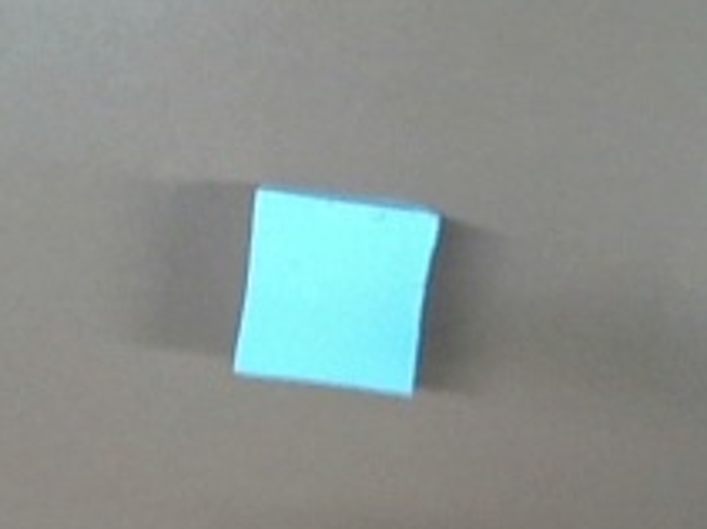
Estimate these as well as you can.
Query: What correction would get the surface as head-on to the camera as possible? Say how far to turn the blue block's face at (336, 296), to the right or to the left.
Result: Turn it to the left by 2°
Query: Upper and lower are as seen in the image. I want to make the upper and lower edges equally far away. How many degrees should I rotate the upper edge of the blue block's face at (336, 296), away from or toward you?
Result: Turn it away from me by 6°
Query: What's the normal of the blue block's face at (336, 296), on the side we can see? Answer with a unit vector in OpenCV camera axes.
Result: (0.04, 0.09, -1.00)
